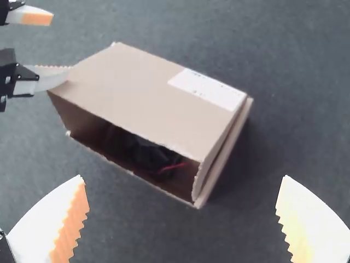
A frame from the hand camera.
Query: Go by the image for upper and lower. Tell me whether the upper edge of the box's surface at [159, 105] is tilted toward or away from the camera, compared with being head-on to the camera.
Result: Away from the camera
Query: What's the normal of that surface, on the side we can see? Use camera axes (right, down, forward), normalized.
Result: [0.11, -0.71, -0.69]
